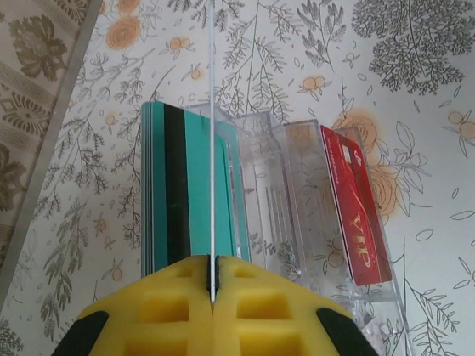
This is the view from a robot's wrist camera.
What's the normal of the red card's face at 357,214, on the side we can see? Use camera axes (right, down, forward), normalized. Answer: (0.74, -0.26, -0.63)
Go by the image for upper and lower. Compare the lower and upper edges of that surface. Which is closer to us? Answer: lower
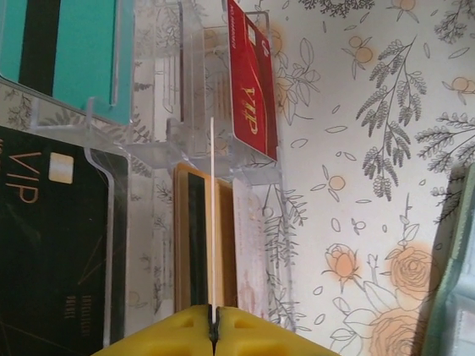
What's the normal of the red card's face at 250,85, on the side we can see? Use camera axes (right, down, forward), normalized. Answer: (0.83, -0.19, -0.53)
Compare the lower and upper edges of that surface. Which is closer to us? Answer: lower
